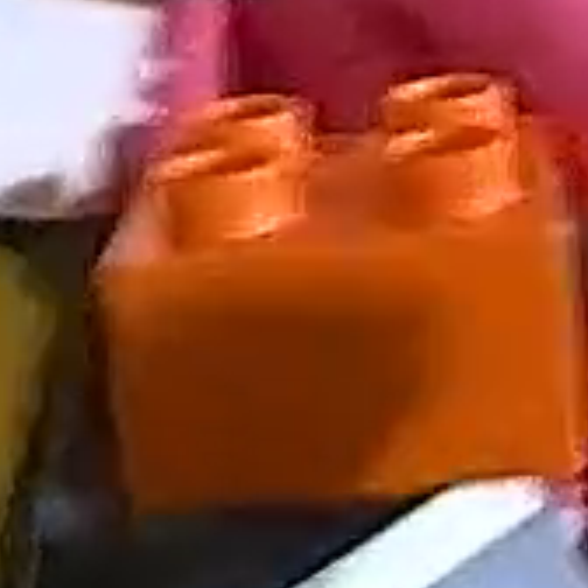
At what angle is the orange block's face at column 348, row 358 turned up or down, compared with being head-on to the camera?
Down by 16°
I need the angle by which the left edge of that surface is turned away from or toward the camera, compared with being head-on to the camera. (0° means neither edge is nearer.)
Away by 2°
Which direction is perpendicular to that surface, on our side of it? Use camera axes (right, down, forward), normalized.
x=-0.06, y=0.25, z=-0.97
